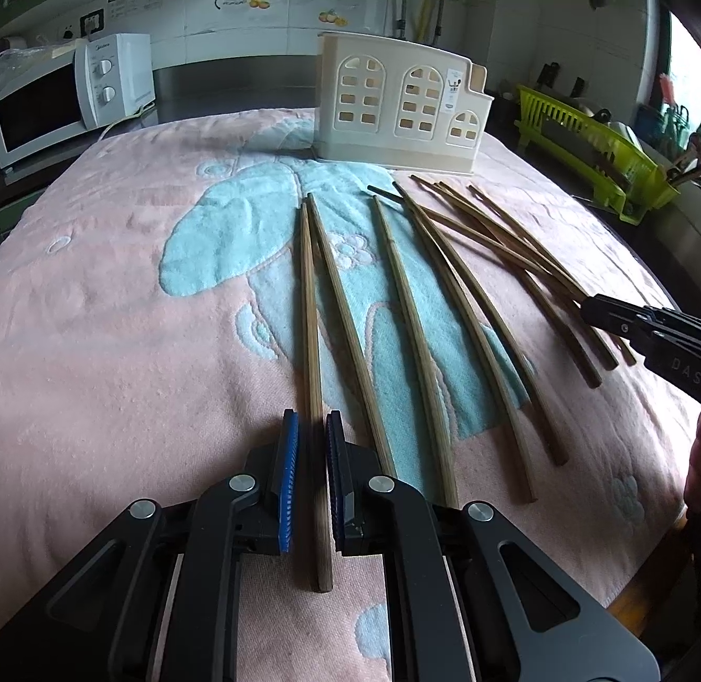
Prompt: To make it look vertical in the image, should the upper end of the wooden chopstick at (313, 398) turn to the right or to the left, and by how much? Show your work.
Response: Ends: upper (303, 201); lower (324, 592)
Result: Turn it 3° to the right.

